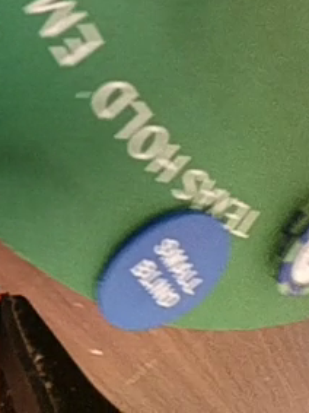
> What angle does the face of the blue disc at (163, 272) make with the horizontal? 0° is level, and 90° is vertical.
2 degrees
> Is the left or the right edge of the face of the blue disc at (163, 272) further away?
right
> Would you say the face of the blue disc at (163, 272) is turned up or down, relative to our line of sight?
down
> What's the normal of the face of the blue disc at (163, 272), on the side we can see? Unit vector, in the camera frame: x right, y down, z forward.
[0.44, 0.52, -0.73]
